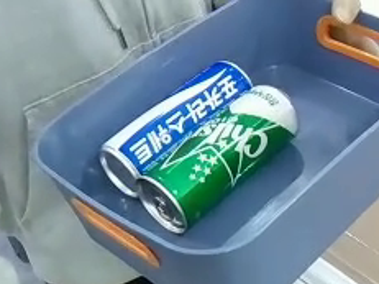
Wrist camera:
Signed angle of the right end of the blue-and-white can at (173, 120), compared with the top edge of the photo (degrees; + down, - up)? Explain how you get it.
Ends: right (242, 68); left (106, 175)
Result: -38

